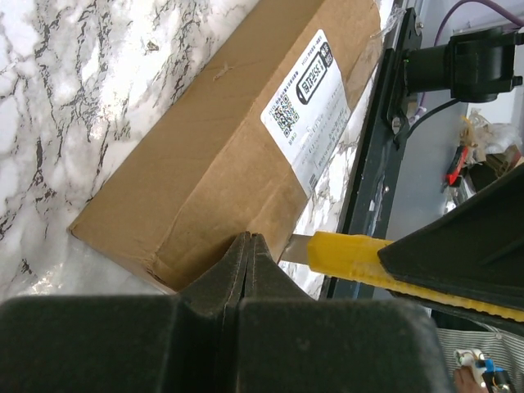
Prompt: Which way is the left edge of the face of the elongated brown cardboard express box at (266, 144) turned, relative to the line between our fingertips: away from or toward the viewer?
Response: toward

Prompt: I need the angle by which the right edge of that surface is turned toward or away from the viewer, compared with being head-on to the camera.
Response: 48° away

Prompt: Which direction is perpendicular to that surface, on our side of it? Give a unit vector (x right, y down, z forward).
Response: [0.74, 0.09, -0.67]

